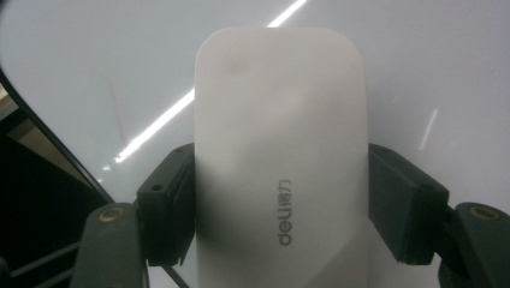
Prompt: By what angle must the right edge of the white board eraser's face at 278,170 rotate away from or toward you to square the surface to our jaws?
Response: turn it toward me by 3°

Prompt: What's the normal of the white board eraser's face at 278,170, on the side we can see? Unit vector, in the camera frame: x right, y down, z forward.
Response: (0.05, -0.09, -0.99)

